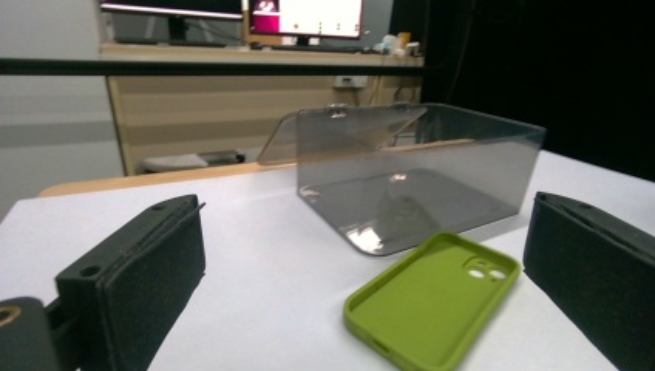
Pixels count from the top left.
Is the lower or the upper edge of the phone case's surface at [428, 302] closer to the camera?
the lower edge
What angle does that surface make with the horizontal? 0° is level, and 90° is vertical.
1 deg
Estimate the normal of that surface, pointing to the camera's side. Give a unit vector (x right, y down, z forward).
x=0.05, y=-0.91, z=-0.40
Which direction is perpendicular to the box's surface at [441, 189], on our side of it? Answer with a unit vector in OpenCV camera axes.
x=0.47, y=0.37, z=-0.80
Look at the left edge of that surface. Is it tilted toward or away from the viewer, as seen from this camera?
toward the viewer
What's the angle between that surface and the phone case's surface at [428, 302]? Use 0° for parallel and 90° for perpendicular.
89 deg
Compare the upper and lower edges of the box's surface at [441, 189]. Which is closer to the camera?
the upper edge
